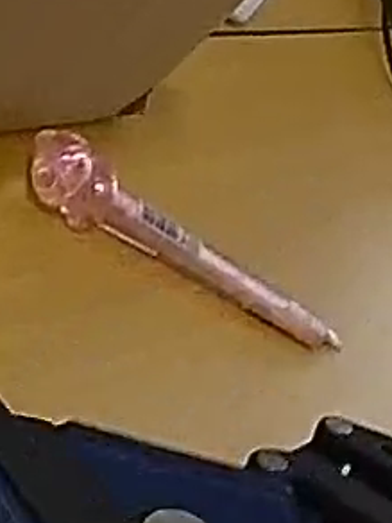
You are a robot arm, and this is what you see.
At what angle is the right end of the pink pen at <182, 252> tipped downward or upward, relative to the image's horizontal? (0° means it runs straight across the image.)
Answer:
Down by 32°.
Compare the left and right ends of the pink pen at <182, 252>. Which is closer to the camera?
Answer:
Left.
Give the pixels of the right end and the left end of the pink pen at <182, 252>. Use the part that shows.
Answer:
<338, 350> and <21, 155>
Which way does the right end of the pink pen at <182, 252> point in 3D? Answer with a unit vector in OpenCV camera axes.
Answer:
[0.66, 0.38, 0.64]
